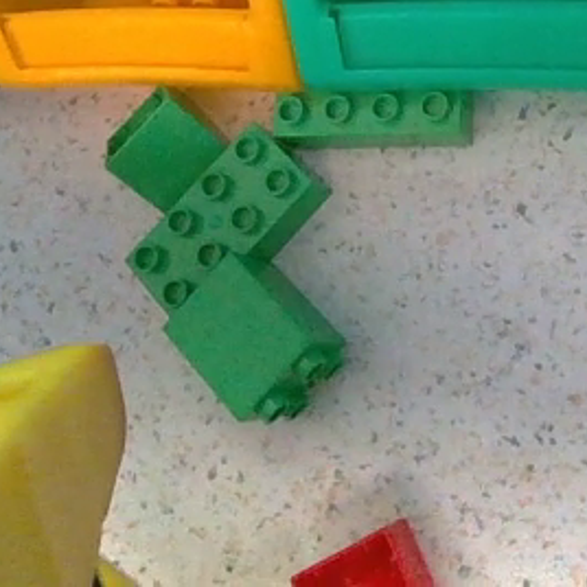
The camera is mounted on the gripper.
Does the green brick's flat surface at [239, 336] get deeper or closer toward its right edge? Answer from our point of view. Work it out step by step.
Normal (right, down, forward): (-0.38, -0.08, -0.92)
Result: closer
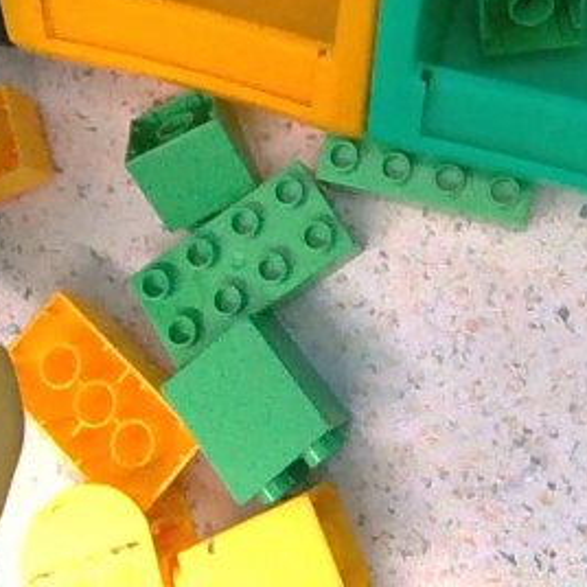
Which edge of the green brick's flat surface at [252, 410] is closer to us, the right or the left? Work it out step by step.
Normal (right, down, forward): (-0.24, -0.04, -0.97)
Result: the right edge
